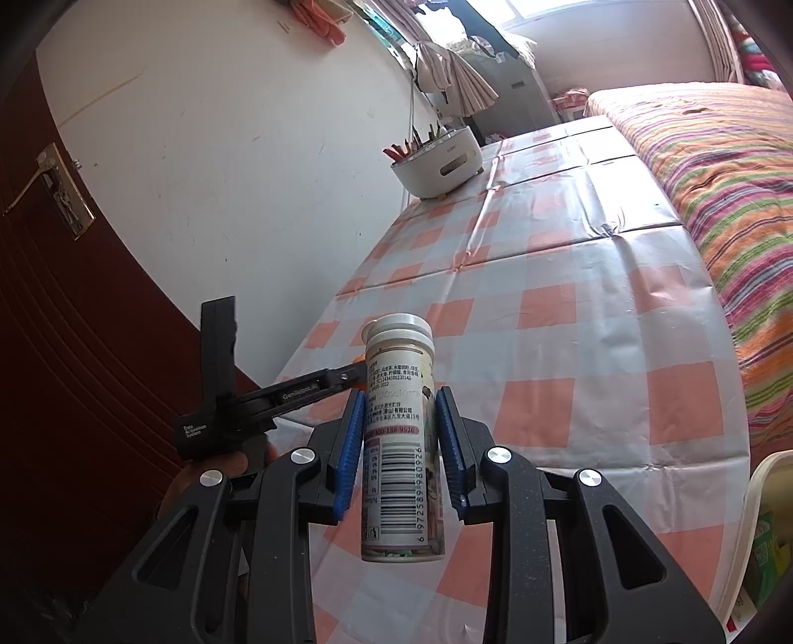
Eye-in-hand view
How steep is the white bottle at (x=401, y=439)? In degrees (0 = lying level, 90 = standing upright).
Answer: 12 deg
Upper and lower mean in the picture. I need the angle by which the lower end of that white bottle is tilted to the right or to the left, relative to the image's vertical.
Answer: 0 deg
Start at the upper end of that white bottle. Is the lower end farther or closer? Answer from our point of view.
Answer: closer
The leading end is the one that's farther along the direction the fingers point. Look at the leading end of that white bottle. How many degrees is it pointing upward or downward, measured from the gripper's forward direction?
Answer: 37 deg up
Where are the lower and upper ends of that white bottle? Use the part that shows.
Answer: (x=401, y=562) and (x=401, y=313)
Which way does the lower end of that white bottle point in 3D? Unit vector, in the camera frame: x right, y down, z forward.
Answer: (-0.01, 0.78, -0.62)
